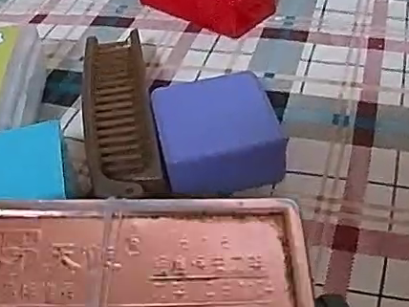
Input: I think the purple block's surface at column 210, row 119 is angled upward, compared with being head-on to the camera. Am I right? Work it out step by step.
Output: Normal (right, down, forward): (-0.07, -0.71, -0.70)
Result: Yes
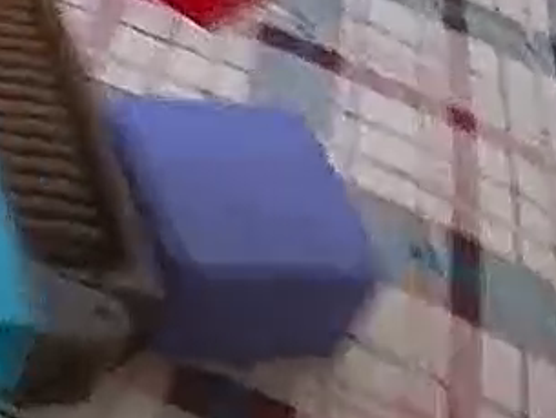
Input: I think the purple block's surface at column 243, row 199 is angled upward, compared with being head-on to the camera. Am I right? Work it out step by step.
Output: Normal (right, down, forward): (0.37, -0.71, -0.60)
Result: Yes
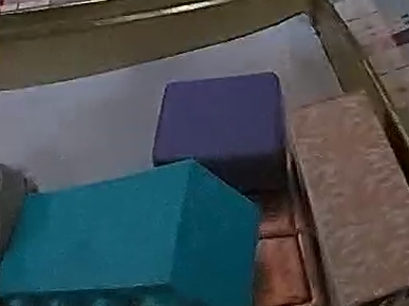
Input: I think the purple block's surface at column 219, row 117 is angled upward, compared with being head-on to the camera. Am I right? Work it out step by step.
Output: Normal (right, down, forward): (-0.19, -0.65, -0.74)
Result: Yes
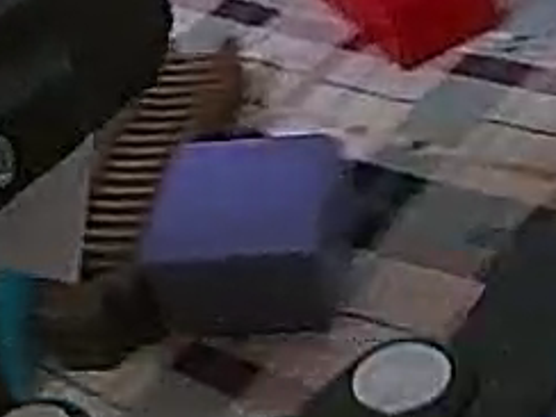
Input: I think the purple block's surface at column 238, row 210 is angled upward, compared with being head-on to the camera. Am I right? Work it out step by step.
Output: Normal (right, down, forward): (-0.29, -0.75, -0.59)
Result: Yes
